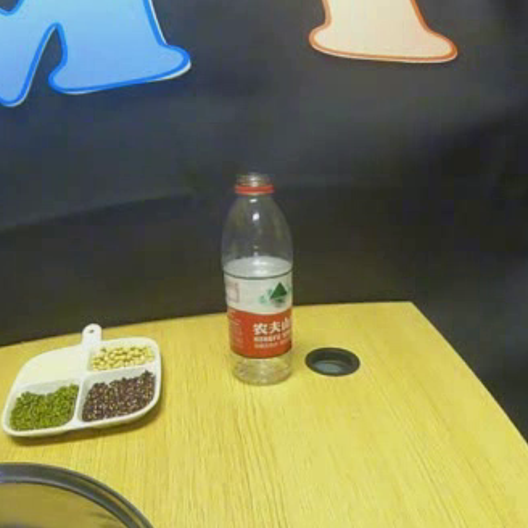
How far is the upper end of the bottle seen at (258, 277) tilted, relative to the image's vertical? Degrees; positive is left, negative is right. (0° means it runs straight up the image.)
3

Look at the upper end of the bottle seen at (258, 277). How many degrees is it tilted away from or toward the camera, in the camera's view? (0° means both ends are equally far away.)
Toward by 10 deg

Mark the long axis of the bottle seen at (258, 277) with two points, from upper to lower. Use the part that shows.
(252, 172) and (262, 383)

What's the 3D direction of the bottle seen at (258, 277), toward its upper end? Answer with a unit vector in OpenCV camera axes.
(-0.03, -0.99, -0.14)

